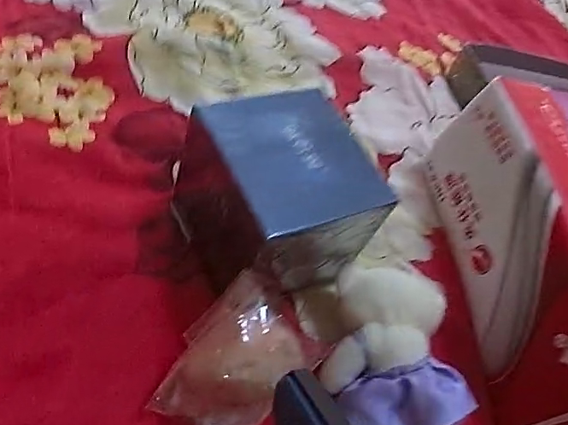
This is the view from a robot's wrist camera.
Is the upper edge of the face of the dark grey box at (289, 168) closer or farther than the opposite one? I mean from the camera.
Farther.
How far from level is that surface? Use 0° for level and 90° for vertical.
4°.
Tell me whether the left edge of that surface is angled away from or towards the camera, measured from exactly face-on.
Towards the camera.
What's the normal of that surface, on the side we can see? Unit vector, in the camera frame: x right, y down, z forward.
x=0.32, y=-0.55, z=-0.77
